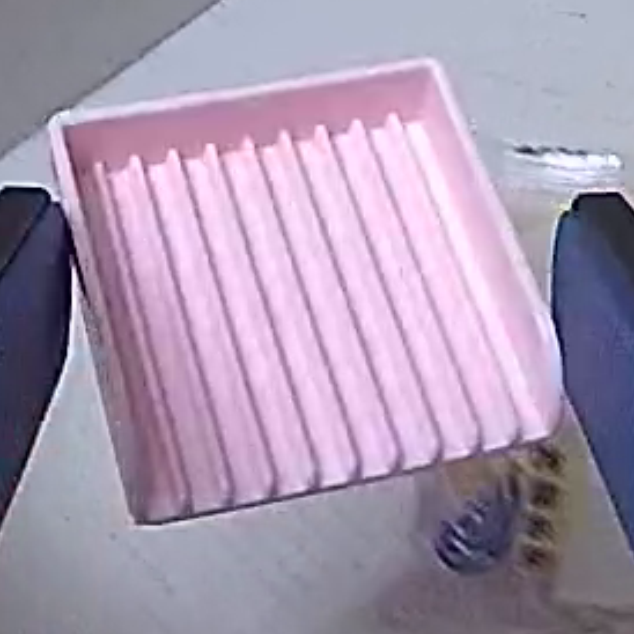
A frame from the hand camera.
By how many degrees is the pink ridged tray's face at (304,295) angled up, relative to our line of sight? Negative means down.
27
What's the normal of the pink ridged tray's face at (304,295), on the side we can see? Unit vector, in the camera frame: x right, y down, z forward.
(0.05, -0.44, -0.90)
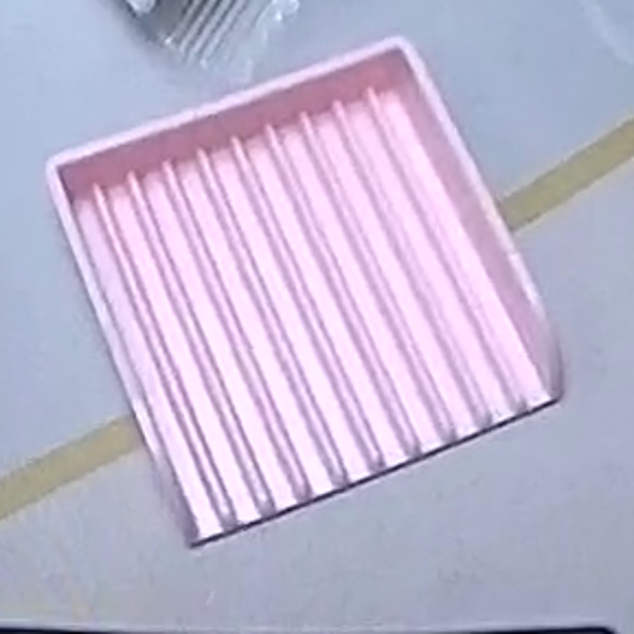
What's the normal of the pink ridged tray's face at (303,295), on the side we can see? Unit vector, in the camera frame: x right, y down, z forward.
(0.06, -0.26, -0.96)
